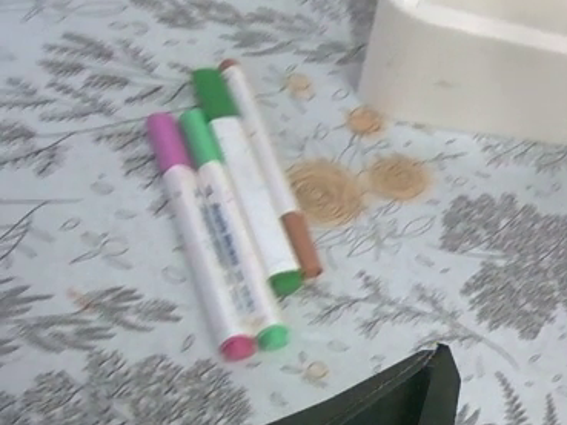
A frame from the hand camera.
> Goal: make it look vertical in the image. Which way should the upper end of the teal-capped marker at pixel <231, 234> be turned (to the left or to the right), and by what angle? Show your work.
Ends: upper <188, 110>; lower <271, 350>
Result: turn it right by 19°
